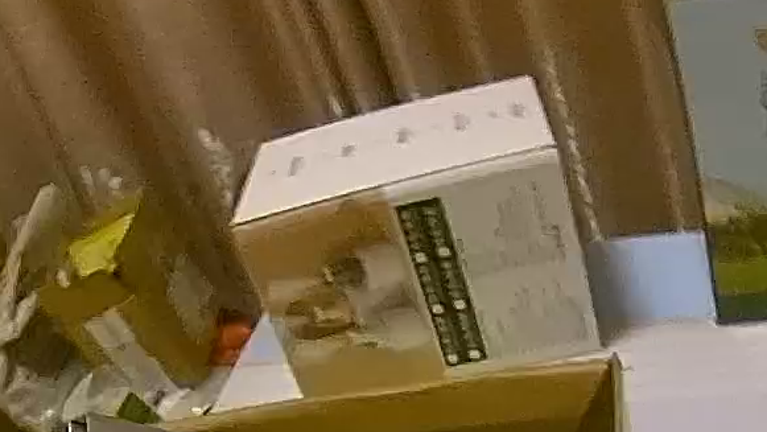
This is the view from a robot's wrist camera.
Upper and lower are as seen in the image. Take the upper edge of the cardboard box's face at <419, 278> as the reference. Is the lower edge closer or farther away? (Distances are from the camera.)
Farther away
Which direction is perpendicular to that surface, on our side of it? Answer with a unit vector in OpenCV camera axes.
x=-0.02, y=0.41, z=-0.91
